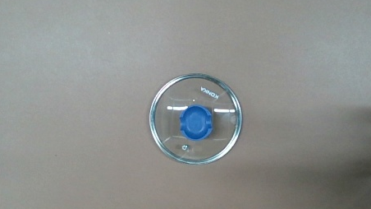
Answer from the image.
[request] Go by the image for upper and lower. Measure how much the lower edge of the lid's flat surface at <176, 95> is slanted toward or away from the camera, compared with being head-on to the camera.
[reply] away from the camera by 2°
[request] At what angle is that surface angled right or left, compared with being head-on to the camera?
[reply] left by 3°
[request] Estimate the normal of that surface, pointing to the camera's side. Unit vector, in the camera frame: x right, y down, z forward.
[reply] x=-0.02, y=0.07, z=-1.00
